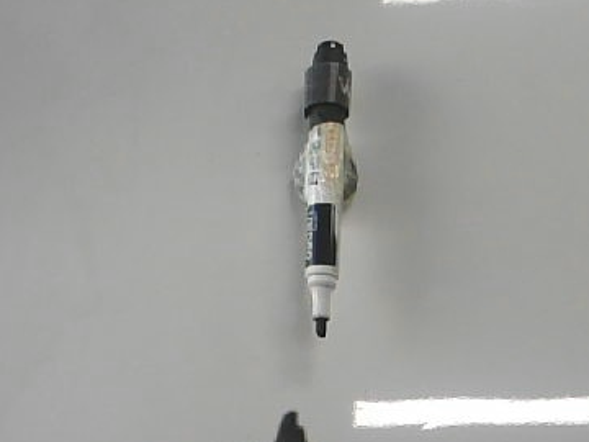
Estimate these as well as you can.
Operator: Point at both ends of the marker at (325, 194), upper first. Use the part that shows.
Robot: (331, 41) and (320, 336)
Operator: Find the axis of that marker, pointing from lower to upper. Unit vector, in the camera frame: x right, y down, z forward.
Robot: x=0.04, y=-0.95, z=0.31
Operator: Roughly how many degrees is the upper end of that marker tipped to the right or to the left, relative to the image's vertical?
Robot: 2° to the right
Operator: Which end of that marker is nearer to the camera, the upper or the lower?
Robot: the lower end
